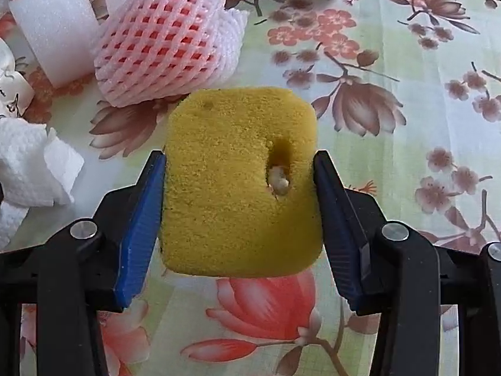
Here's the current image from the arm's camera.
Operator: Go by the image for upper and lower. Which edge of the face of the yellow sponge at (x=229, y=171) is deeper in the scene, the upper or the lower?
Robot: The upper edge
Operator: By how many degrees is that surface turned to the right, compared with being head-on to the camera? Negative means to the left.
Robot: -7
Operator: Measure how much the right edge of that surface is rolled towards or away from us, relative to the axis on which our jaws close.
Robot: Towards us by 5 deg
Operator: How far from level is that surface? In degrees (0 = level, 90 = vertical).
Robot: 8 deg
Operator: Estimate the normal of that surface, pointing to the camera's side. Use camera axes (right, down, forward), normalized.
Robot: (-0.06, -0.33, -0.94)
